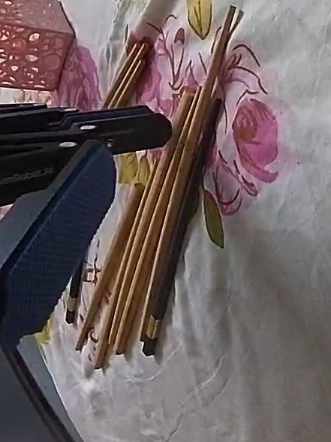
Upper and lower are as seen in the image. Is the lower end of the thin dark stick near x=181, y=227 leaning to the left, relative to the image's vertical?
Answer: Yes.
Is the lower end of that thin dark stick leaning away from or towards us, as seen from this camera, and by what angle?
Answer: Away by 35°.
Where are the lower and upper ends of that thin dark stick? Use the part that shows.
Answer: x=145, y=355 and x=221, y=99
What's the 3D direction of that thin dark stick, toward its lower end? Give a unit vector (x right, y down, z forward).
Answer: x=-0.24, y=0.82, z=0.52
